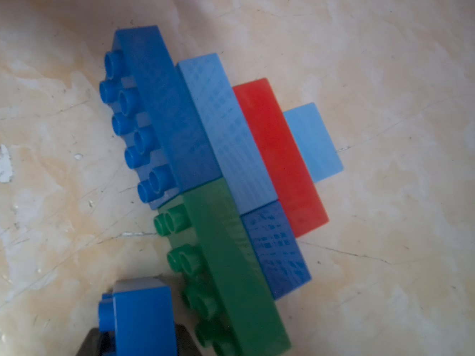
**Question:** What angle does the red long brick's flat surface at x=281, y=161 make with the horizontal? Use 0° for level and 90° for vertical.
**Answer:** 3°.

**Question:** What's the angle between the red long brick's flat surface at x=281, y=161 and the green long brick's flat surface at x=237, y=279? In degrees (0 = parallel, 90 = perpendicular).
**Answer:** 2°.

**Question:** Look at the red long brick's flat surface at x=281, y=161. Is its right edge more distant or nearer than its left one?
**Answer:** More distant.

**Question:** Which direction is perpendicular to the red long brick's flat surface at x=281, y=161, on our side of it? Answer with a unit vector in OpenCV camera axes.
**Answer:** [0.53, -0.24, -0.81]

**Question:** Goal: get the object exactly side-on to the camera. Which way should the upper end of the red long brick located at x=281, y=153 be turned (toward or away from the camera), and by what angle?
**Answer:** Turn it 2° toward the camera.

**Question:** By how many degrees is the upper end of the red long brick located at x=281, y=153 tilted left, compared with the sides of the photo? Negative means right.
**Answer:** 23

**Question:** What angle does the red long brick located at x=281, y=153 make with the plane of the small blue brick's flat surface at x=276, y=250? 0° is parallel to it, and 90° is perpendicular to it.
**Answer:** 0°.

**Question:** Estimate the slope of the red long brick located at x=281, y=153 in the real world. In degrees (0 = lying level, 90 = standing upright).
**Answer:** 2°.

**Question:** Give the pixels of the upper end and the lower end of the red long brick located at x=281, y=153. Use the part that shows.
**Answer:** x=248, y=77 and x=314, y=232

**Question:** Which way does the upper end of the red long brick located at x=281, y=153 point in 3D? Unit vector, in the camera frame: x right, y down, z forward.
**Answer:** [-0.40, -0.92, 0.02]

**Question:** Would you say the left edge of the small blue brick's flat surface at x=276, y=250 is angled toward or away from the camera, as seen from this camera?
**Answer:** Toward.

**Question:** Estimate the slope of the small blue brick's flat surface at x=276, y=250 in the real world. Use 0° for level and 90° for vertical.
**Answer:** 2°.

